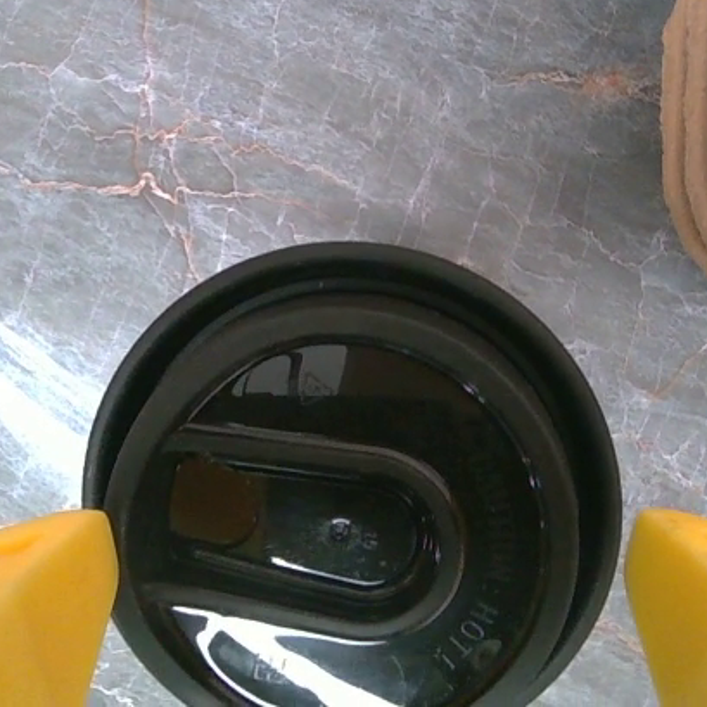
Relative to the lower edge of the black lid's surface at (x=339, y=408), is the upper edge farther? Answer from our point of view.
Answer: No.
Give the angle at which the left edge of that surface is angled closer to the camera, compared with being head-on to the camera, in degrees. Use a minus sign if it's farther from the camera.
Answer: -7
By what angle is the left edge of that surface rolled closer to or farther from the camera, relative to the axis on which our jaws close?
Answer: Farther by 4°.
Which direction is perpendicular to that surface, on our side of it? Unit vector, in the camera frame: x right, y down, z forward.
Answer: x=-0.10, y=0.17, z=-0.98
